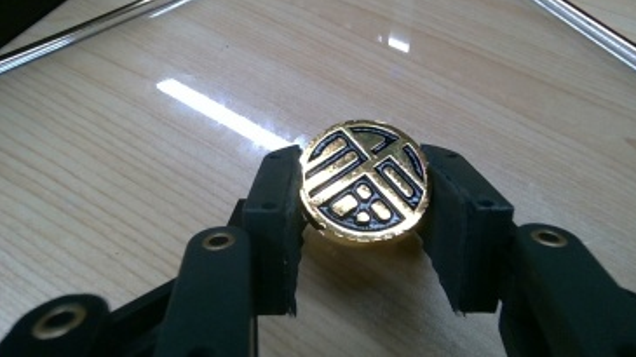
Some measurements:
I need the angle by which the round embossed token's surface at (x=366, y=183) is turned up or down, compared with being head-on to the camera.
Up by 26°
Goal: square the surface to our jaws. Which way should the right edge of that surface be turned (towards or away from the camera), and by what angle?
Turn it away from the camera by 5°
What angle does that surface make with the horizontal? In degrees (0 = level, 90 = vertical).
6°
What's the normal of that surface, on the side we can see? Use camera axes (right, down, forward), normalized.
[-0.10, -0.46, -0.88]
